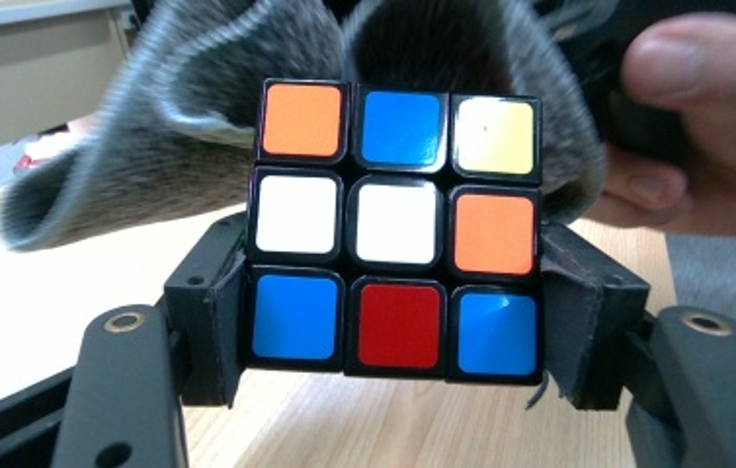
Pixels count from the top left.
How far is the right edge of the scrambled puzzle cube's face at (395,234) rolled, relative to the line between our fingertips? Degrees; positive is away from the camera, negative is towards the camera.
-2
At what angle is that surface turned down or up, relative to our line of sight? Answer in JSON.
{"direction": "up", "degrees": 3}
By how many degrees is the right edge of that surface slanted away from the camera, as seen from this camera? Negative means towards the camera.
6
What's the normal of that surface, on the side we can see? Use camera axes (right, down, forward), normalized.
(0.04, -0.05, -1.00)
